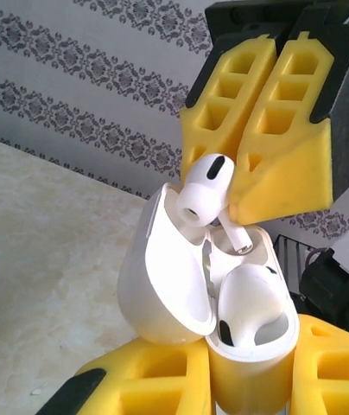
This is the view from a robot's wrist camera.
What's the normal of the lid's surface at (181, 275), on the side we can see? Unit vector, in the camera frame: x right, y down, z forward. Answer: (0.72, -0.61, -0.34)
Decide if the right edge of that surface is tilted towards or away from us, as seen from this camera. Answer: away from us
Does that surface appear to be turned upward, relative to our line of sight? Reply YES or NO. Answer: YES
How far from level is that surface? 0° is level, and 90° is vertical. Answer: 31 degrees
